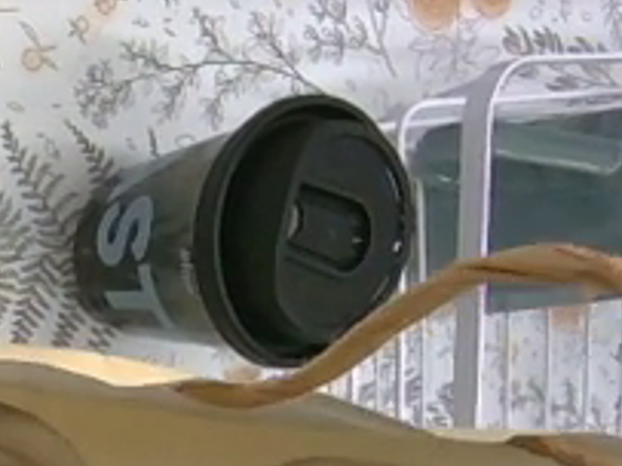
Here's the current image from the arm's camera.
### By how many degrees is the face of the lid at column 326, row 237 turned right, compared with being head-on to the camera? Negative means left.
44

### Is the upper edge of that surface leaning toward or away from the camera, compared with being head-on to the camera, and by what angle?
5° away

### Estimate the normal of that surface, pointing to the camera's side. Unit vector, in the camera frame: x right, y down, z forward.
[0.69, -0.07, -0.72]

